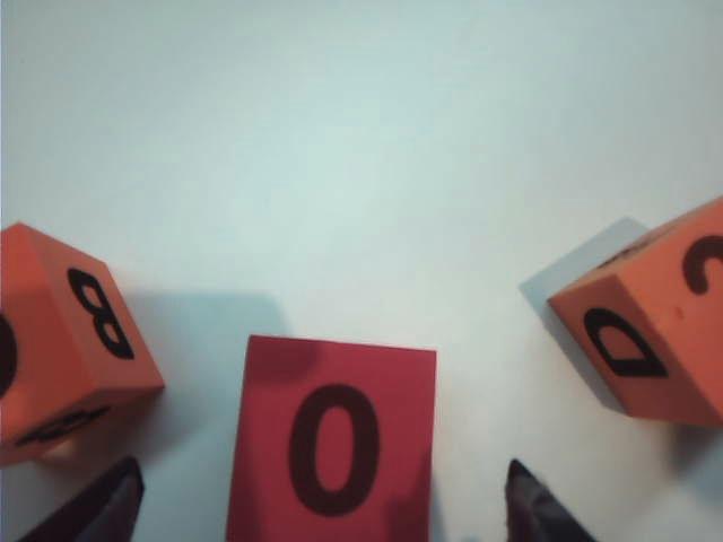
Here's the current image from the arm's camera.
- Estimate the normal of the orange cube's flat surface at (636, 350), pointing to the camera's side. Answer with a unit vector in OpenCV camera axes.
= x=-0.84, y=0.53, z=-0.14
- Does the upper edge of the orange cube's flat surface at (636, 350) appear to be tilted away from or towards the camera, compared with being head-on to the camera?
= towards
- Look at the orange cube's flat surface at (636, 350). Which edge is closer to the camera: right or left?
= right
